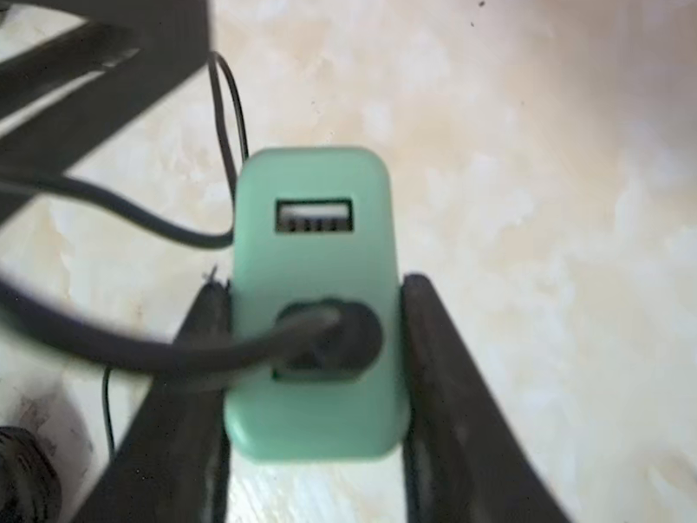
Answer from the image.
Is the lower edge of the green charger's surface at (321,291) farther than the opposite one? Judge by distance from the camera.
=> No.
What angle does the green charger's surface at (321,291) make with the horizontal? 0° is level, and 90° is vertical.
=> 25°.
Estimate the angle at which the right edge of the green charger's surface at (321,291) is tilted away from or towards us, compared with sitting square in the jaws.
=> 1° towards us.
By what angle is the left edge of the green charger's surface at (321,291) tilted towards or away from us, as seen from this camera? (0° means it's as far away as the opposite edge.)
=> 0°.
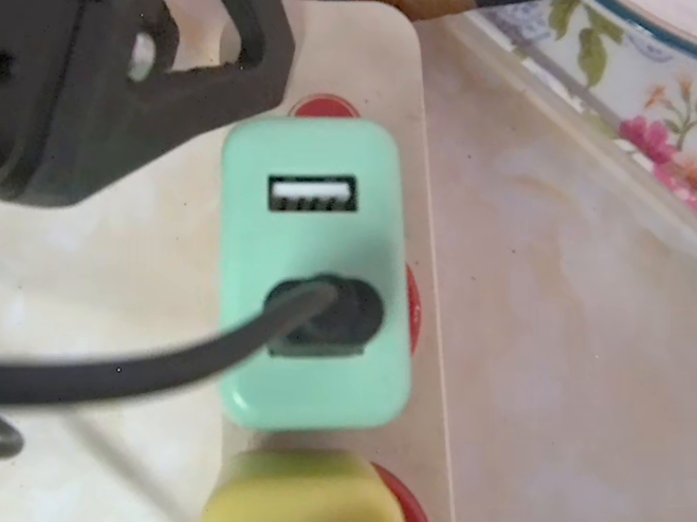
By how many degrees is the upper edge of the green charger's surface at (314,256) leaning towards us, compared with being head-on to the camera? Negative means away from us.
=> -6
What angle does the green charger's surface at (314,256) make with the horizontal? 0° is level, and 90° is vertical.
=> 5°.
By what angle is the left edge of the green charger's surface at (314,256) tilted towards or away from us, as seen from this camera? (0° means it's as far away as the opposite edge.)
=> 6° towards us.
